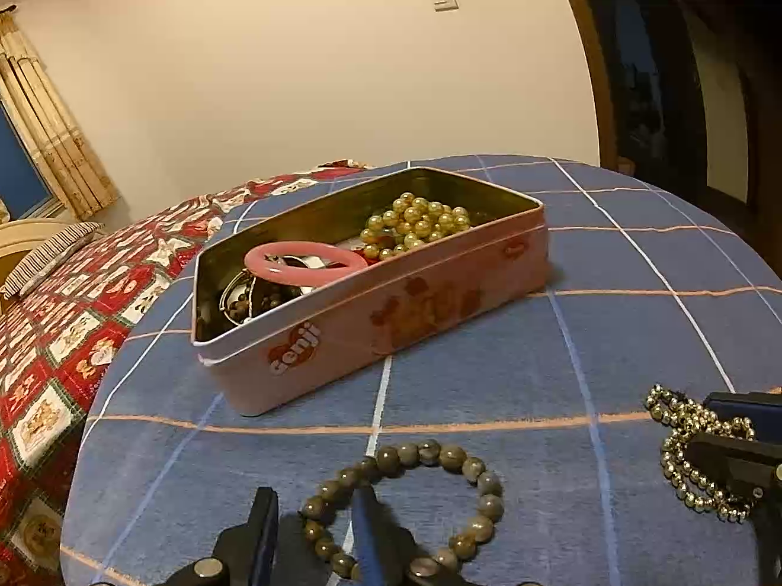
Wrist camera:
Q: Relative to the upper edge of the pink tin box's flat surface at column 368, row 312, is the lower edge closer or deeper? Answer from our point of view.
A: Deeper
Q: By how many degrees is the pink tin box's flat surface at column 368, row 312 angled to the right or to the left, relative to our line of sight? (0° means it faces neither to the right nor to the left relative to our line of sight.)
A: 22 degrees to the right
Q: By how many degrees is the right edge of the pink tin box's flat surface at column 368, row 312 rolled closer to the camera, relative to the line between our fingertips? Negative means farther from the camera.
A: -13
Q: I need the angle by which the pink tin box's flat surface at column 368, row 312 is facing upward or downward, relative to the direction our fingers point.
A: 22 degrees downward
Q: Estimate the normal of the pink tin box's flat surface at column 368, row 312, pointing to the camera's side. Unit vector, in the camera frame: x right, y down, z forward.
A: x=0.40, y=0.34, z=-0.85
